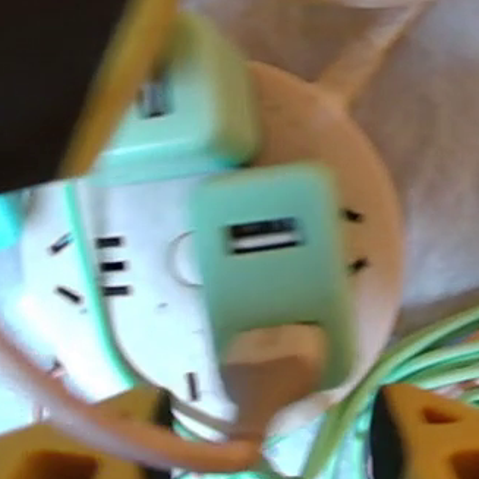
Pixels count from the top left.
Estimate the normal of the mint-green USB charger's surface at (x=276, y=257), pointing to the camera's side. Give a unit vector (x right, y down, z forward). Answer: [-0.04, -0.02, -1.00]
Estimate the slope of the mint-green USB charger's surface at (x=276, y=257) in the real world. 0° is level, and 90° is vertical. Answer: 12 degrees
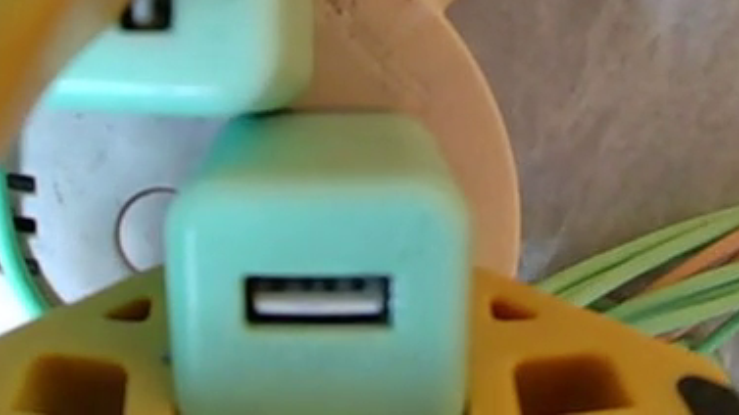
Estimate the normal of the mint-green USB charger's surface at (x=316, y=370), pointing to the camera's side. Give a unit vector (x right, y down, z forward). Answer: [0.05, 0.25, -0.97]
